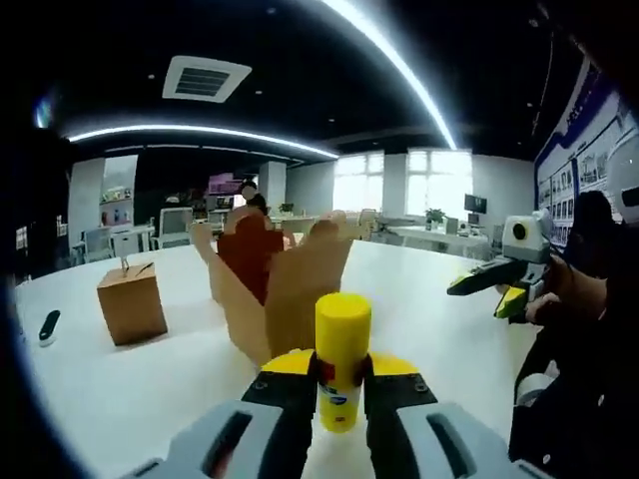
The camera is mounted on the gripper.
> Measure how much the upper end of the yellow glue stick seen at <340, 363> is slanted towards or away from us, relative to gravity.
away by 1 deg
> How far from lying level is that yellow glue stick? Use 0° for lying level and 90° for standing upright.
88 deg
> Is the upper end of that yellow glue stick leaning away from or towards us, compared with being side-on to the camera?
towards
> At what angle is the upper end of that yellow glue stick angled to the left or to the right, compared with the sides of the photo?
right by 3 deg
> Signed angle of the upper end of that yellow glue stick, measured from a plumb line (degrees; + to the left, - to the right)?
1
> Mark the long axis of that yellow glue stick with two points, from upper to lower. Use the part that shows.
<344, 293> and <336, 432>
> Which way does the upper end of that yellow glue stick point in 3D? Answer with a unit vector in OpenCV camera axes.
x=0.01, y=-0.99, z=-0.11
